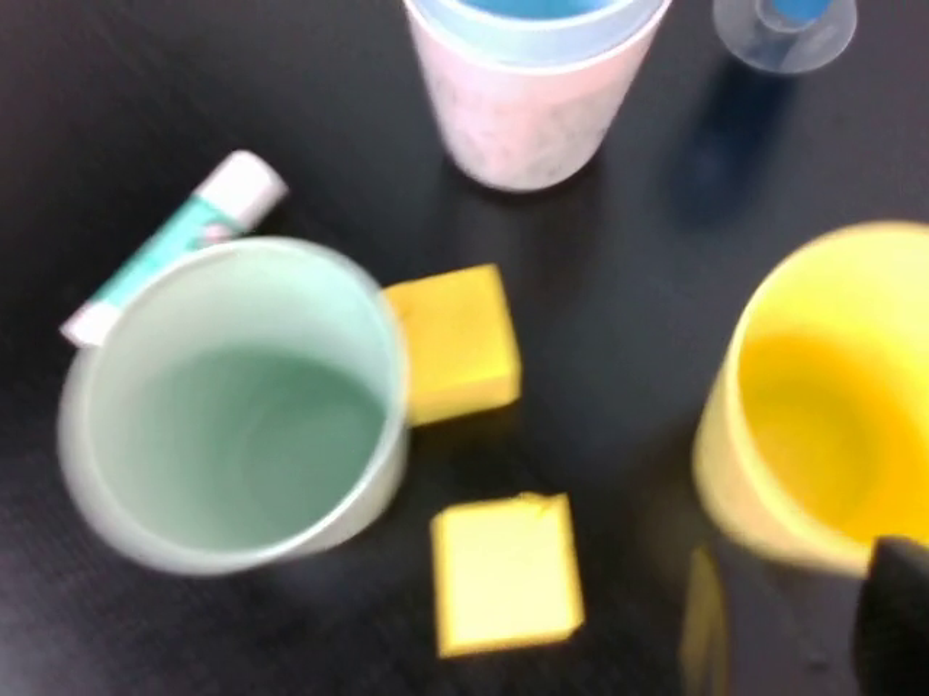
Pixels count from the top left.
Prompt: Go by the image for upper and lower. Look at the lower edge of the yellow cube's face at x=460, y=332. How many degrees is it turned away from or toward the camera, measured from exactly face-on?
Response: 24° toward

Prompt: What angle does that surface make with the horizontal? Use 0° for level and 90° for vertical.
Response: 6°

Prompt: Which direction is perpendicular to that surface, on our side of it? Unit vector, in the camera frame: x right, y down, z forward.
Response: x=-0.10, y=-0.39, z=-0.92

